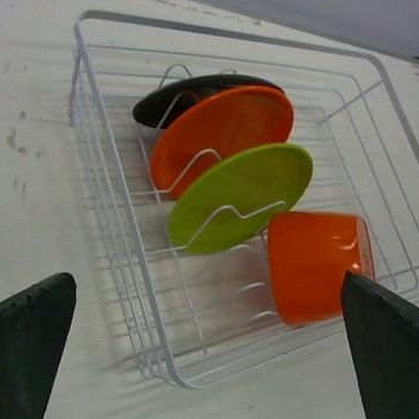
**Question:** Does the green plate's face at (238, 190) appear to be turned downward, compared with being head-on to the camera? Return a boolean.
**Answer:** True

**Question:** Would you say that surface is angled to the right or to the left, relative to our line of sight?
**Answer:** Right

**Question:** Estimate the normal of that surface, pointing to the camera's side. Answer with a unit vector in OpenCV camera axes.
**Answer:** x=0.46, y=0.72, z=-0.52

